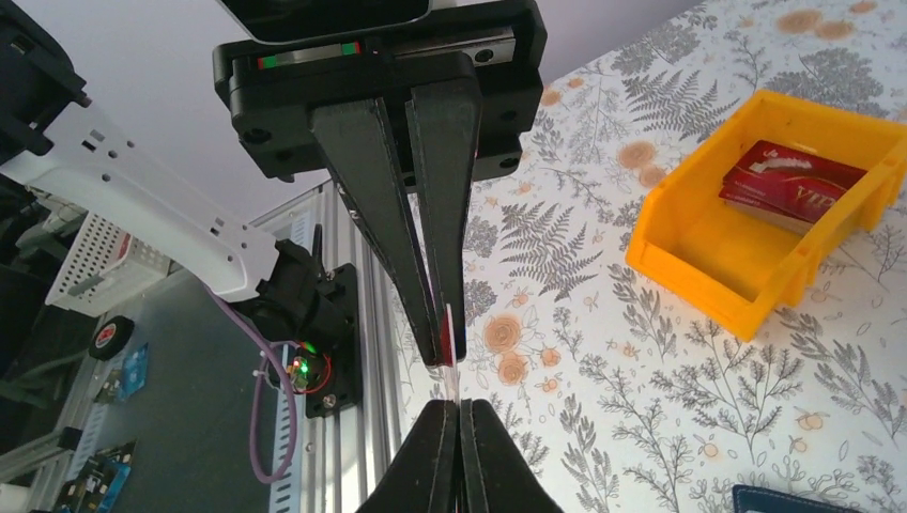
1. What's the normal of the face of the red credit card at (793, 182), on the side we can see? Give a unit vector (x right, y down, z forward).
(-0.47, -0.51, -0.72)
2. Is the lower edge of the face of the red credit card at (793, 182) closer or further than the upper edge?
closer
